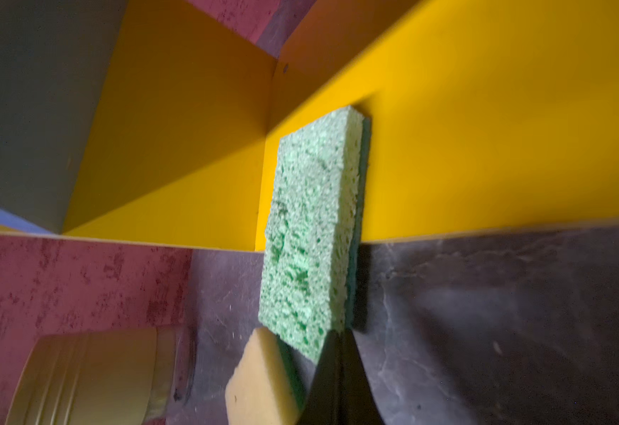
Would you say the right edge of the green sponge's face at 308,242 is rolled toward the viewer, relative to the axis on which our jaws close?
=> Yes
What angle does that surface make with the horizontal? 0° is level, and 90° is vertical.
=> 3°
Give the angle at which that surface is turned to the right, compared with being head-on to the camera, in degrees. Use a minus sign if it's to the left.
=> -54
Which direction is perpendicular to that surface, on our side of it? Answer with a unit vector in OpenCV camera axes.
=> (-0.80, -0.11, -0.58)
